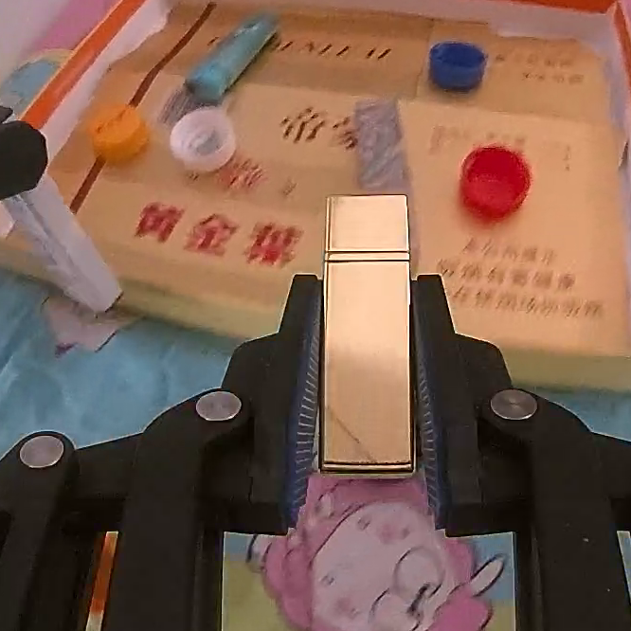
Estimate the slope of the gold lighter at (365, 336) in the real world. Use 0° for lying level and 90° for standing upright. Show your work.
Ends: lower (371, 476); upper (360, 195)
Axis, upper to lower (right, down, forward): (-0.01, 0.93, -0.38)
Up: (-0.10, -0.47, -0.87)
Result: 6 deg

